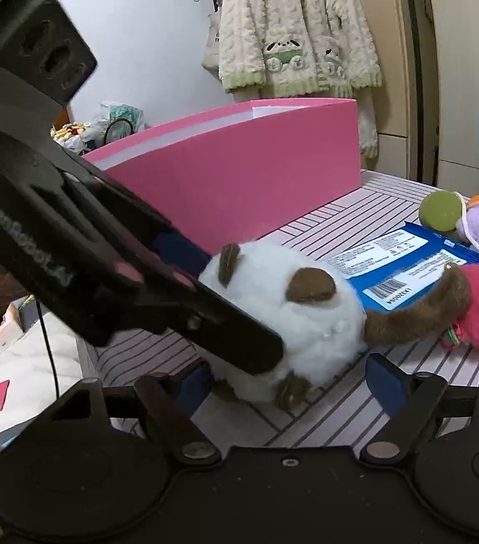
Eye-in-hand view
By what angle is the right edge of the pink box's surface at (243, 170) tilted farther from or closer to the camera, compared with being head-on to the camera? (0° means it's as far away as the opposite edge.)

Farther from the camera by 35 deg

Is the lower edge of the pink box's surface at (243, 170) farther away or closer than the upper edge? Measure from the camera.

Farther away

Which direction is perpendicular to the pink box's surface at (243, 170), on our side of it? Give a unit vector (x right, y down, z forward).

(0.56, 0.37, -0.74)

